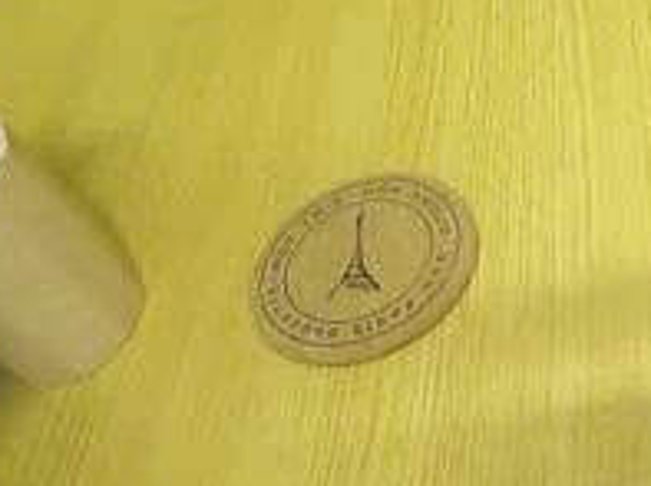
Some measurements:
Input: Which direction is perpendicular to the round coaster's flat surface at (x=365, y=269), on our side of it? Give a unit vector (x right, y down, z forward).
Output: (-0.45, -0.58, -0.68)
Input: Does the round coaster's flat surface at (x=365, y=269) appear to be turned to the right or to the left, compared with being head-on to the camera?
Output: To the left
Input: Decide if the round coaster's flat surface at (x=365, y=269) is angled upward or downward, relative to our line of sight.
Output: Upward
